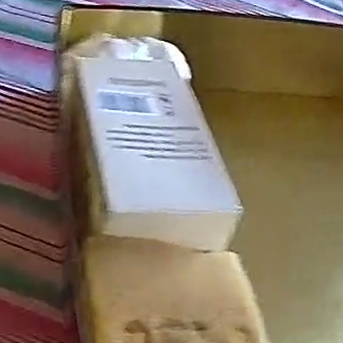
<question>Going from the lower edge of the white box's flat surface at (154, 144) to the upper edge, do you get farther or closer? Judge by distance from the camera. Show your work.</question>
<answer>Normal (right, down, forward): (0.23, -0.72, -0.65)
Result: farther</answer>
